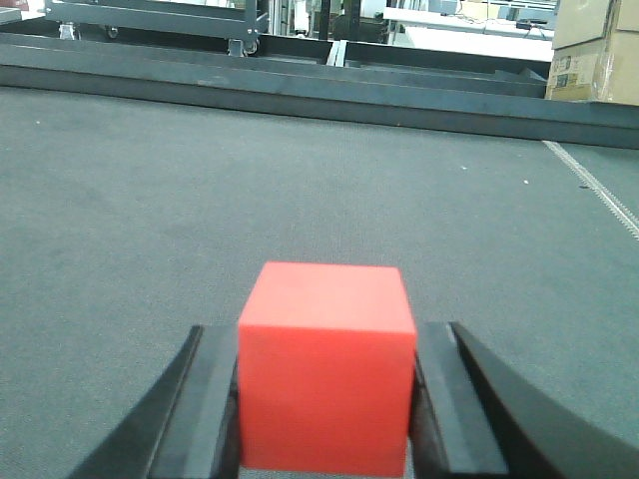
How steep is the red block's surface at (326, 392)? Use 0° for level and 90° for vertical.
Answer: 81 degrees.
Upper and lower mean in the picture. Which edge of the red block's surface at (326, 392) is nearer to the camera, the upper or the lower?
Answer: Upper.
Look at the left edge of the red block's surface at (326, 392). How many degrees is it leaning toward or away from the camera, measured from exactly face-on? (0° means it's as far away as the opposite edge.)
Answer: 1 degree toward.
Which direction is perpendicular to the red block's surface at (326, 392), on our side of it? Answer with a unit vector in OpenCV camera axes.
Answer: x=0.00, y=0.40, z=-0.92
